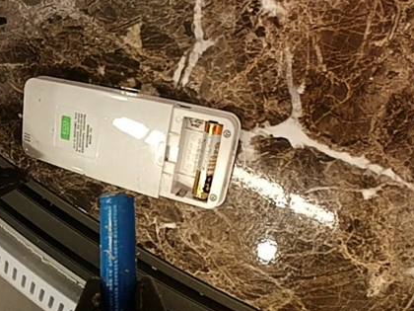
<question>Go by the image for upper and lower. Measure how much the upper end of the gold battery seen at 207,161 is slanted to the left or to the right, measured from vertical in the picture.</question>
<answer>12 degrees right</answer>
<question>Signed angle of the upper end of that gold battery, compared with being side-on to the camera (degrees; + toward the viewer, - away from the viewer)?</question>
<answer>17</answer>
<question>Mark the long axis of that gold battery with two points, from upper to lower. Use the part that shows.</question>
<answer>215,122 and 199,199</answer>
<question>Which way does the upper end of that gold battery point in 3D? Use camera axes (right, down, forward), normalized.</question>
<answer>(0.19, -0.94, -0.28)</answer>
